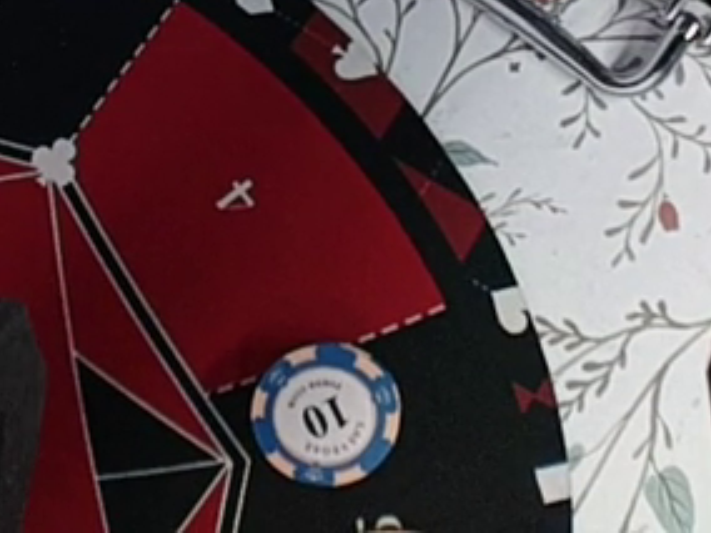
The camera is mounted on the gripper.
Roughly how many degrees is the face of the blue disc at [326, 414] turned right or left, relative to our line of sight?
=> left by 3°
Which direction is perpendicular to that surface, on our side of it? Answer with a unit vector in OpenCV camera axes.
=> [-0.01, -0.10, -1.00]
